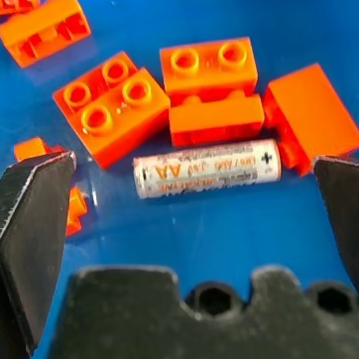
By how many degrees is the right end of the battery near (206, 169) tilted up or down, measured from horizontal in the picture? 9° up
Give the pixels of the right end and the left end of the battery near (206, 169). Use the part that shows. (280, 158) and (134, 180)
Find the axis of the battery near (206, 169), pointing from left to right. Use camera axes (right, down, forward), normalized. x=0.99, y=-0.15, z=0.05
